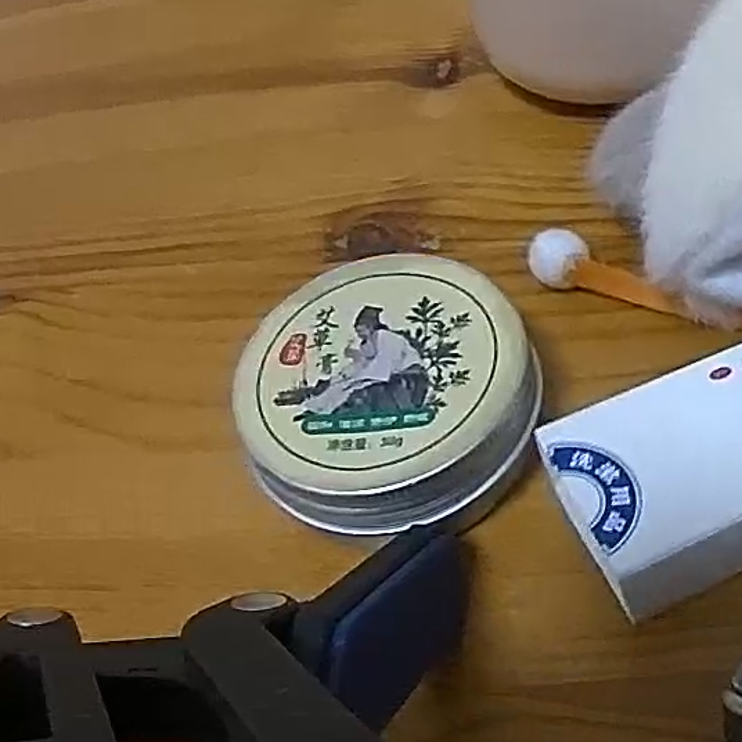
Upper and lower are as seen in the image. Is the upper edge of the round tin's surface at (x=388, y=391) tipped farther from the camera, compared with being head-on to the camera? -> Yes.
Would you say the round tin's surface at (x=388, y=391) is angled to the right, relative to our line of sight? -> No.
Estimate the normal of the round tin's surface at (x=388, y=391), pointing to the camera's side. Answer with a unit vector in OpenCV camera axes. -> [-0.25, -0.60, -0.76]
